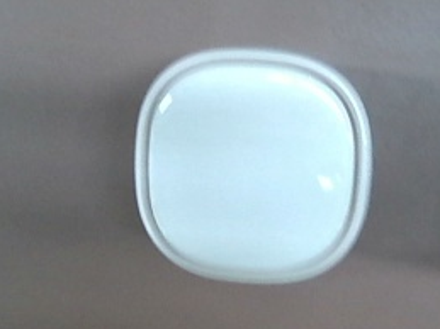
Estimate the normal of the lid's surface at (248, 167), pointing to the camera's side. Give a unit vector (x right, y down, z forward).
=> (-0.16, 0.14, -0.98)
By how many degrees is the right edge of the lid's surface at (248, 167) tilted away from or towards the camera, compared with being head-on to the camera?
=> 7° towards the camera.
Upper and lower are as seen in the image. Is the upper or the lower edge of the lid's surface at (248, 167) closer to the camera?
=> The upper edge.
